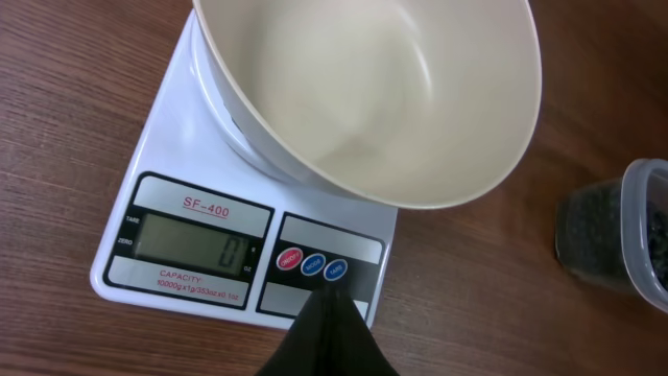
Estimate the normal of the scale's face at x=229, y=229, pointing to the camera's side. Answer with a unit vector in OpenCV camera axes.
x=0.39, y=-0.06, z=-0.92
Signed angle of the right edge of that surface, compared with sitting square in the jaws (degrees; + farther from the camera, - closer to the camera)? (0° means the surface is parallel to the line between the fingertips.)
23
